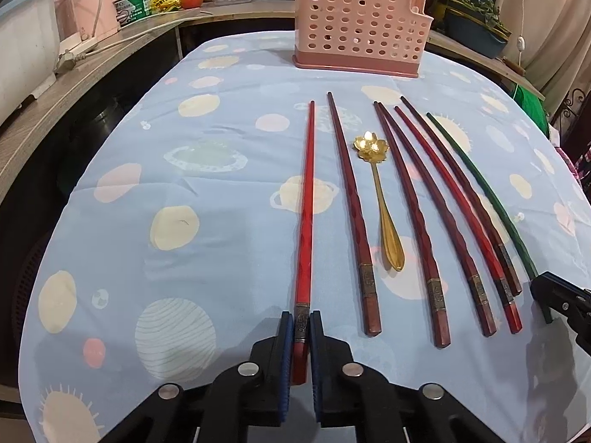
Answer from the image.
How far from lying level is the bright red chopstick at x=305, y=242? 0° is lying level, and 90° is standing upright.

0 degrees

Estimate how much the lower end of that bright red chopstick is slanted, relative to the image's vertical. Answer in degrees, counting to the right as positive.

-3

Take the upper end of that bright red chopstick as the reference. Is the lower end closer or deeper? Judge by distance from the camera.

Closer

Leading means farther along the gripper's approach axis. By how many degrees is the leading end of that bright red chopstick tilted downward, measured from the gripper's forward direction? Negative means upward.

-46

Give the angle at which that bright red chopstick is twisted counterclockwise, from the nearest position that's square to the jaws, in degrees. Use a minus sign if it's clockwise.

-4

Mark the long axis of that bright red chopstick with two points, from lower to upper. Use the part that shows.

x=297, y=384 and x=312, y=100

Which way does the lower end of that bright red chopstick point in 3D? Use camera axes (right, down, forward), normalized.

x=-0.06, y=0.81, z=-0.58

